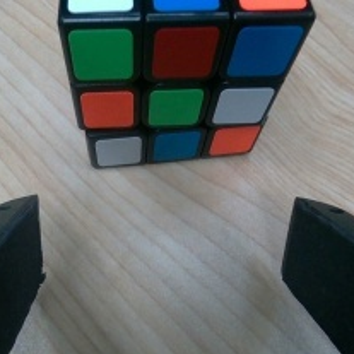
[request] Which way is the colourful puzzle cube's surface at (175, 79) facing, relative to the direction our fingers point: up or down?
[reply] down
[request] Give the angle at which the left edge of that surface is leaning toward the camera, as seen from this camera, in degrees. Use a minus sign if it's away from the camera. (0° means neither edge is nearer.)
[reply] 9
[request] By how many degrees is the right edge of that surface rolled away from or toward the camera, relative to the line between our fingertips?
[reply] away by 2°
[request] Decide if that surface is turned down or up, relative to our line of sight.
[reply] down
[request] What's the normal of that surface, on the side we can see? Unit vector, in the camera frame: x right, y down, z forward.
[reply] [0.11, 0.84, -0.53]
